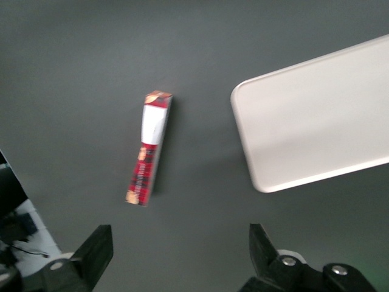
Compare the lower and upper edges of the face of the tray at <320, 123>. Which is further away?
The lower edge

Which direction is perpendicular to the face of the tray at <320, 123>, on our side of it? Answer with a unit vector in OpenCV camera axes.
(-0.06, 0.26, -0.96)

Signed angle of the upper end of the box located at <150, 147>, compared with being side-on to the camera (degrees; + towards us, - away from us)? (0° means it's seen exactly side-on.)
19

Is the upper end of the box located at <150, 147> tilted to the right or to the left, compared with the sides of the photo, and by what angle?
12° to the right

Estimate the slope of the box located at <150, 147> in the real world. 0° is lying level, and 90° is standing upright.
2°

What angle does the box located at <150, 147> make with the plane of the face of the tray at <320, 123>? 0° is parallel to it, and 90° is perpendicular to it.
0°

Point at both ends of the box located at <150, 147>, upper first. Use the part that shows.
<161, 91> and <138, 204>

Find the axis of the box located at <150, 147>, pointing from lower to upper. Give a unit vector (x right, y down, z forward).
(0.25, -0.93, -0.27)

